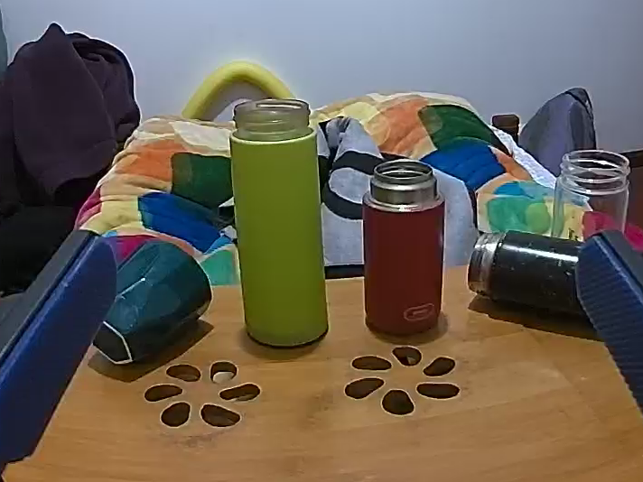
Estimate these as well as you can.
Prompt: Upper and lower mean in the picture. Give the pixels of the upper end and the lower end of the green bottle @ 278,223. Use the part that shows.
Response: 269,99 and 290,346

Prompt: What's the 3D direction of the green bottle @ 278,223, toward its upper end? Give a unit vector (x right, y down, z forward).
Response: (-0.05, -0.92, -0.40)

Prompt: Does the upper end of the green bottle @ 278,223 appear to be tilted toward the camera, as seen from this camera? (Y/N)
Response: Y

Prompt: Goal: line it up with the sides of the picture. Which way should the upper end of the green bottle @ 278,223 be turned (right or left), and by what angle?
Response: Turn it 5 degrees right

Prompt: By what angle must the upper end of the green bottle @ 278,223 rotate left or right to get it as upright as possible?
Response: Turn it 1 degree right

